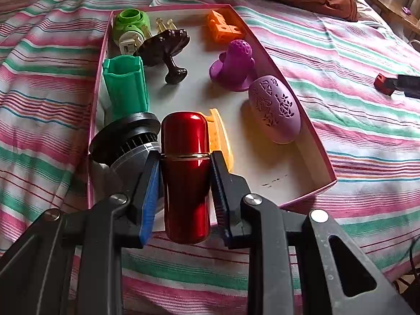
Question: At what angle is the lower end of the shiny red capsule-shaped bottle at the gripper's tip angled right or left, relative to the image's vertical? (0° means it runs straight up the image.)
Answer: 2° right.

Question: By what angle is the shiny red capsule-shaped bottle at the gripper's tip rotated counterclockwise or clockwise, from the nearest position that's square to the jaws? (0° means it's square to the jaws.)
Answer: 2° counterclockwise.

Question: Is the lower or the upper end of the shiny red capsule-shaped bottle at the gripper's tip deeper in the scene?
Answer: Lower.

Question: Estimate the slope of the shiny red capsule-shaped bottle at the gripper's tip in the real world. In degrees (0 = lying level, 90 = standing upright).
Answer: 34°.

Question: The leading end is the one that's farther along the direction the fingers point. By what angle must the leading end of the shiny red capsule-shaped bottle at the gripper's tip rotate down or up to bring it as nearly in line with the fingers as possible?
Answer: Turn it 66° down.

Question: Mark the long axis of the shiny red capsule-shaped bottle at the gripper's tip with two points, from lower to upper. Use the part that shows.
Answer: (187, 244) and (183, 111)

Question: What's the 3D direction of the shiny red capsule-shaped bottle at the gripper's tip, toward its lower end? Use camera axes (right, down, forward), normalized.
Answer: [0.03, 0.99, 0.12]

